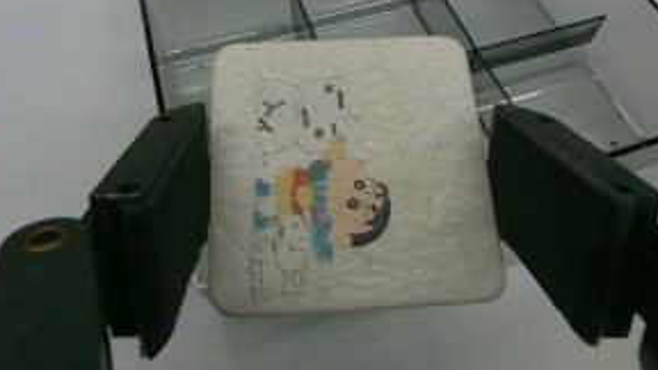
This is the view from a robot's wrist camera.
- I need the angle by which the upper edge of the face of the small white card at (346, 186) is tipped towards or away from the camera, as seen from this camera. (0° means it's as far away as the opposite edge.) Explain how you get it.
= Normal (right, down, forward): [0.06, -0.12, -0.99]
Result: 7 degrees away
